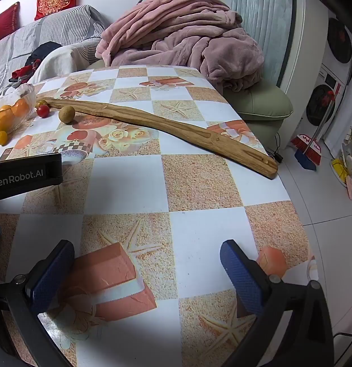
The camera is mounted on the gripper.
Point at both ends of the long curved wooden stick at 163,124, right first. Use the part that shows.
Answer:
277,171 and 42,101
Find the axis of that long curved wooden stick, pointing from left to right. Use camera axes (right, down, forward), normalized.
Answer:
x=0.91, y=0.38, z=-0.16
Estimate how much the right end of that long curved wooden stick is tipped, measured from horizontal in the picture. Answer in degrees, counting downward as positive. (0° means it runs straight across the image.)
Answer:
17
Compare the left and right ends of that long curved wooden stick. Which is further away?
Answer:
the left end
